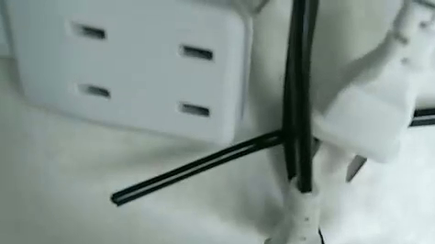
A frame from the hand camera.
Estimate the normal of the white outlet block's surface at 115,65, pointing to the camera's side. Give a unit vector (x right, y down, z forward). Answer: (-0.22, 0.36, -0.91)
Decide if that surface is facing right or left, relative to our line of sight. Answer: Left
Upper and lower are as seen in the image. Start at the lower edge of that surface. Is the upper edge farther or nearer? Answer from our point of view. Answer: Nearer
